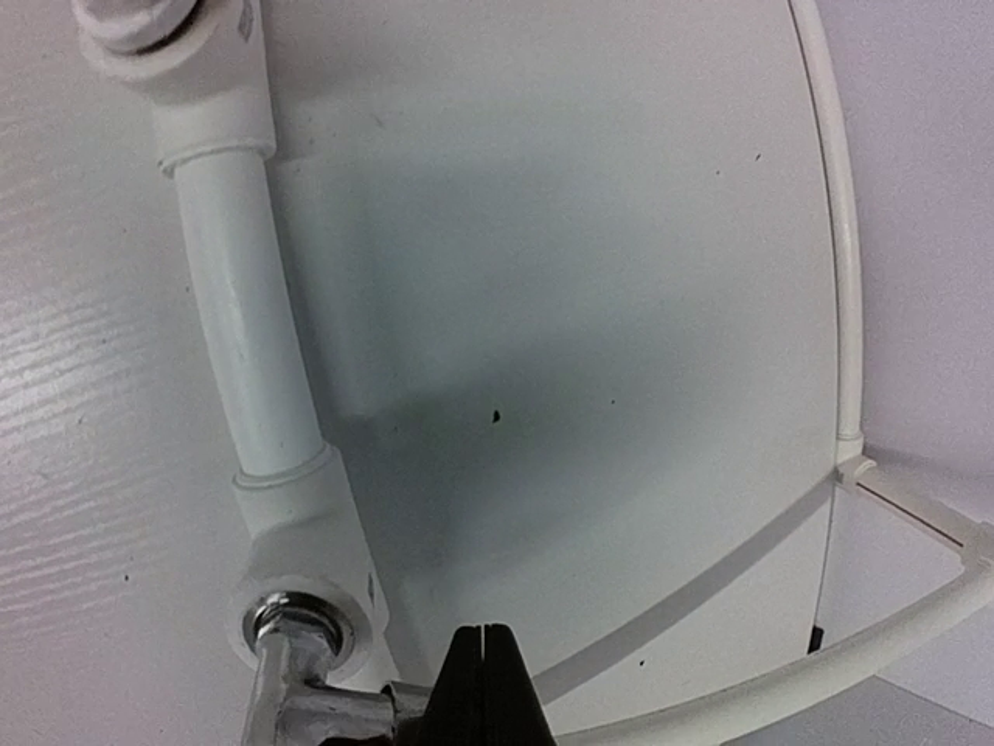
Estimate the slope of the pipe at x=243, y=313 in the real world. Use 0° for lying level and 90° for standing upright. 1 deg
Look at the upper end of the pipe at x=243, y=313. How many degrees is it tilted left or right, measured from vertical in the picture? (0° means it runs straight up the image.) 12 deg left
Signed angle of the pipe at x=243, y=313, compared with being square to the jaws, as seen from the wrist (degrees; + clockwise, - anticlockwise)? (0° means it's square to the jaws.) -9
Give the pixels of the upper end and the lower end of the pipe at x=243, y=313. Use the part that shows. x=217, y=152 and x=283, y=471
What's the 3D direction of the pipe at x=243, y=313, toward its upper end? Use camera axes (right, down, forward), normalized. x=-0.15, y=-0.96, z=-0.24
